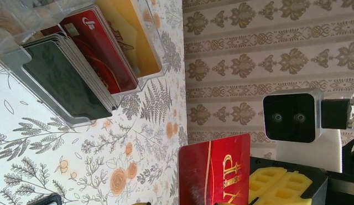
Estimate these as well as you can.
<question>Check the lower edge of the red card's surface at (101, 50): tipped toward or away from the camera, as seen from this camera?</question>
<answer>away from the camera</answer>
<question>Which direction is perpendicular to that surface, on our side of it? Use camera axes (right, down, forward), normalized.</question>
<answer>(0.05, 0.68, -0.73)</answer>
